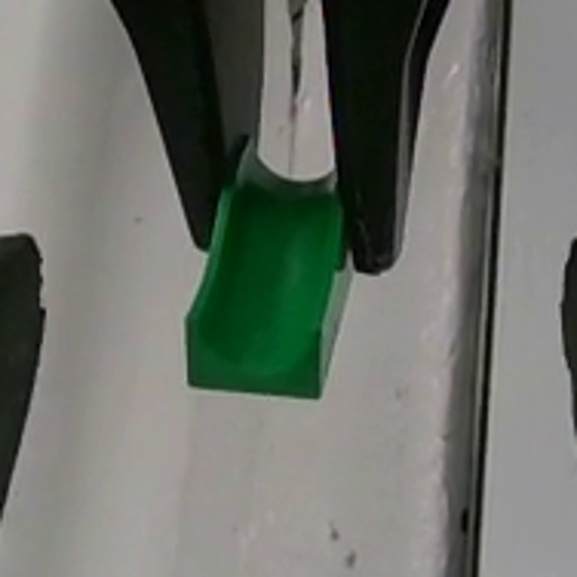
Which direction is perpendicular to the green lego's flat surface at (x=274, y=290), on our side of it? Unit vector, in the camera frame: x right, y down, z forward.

(0.11, -0.44, -0.89)

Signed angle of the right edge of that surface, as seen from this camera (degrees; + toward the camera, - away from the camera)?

-7

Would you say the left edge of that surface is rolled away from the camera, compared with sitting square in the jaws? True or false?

False

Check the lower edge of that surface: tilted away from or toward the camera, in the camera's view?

Toward the camera

